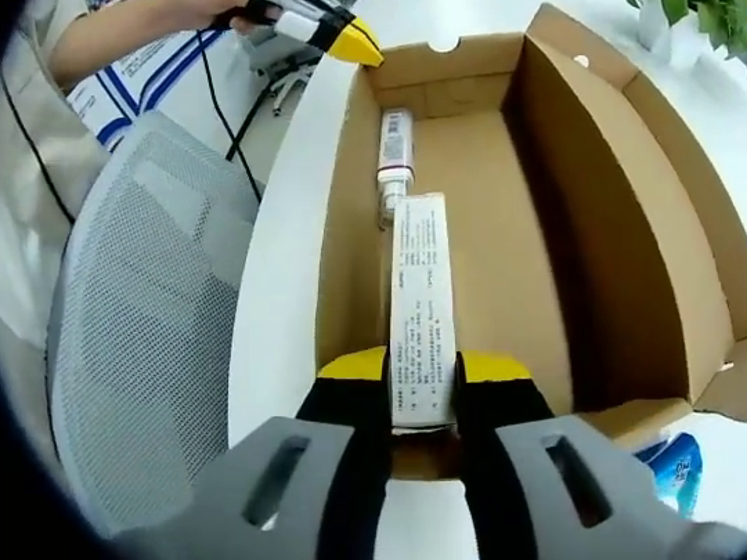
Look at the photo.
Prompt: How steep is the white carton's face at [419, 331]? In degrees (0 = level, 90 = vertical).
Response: 7 degrees

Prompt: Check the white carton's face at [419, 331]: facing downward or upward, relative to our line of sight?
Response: Upward

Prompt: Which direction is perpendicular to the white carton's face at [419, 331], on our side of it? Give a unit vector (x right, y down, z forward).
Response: x=-0.21, y=-0.42, z=-0.88

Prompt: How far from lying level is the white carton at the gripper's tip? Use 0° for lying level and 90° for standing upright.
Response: 4 degrees

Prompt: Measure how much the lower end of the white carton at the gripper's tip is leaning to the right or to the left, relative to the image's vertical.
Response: To the right by 1 degree

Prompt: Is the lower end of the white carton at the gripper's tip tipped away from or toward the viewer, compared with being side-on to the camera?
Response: Toward the viewer

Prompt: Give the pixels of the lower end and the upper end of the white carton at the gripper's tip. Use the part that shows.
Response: [423, 427] and [421, 194]

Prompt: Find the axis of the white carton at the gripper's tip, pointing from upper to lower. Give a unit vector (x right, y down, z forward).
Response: x=-0.07, y=0.91, z=-0.40

